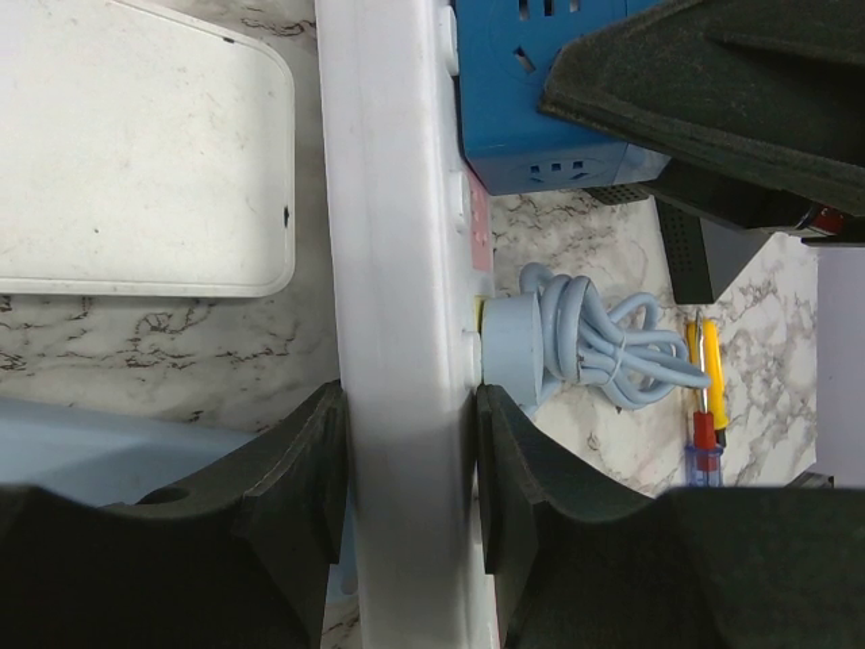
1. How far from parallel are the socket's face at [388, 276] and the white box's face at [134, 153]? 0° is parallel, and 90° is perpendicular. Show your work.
Normal (right, down, forward): (-0.18, 0.02, -0.98)
Other normal: (0.65, 0.01, -0.76)
Result: 51°
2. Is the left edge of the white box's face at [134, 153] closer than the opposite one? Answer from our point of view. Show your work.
Normal (right, down, forward): (0.65, 0.01, -0.76)
Result: yes
